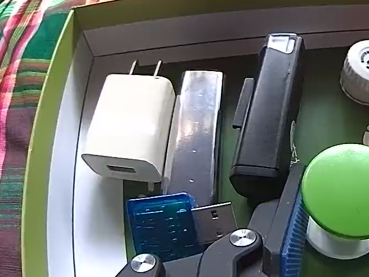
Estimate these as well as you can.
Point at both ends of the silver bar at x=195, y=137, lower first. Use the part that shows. x=190, y=205 and x=204, y=68
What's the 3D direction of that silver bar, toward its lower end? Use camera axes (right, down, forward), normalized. x=-0.12, y=0.87, z=-0.48
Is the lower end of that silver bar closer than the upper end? Yes
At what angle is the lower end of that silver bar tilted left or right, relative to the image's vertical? 6 degrees left
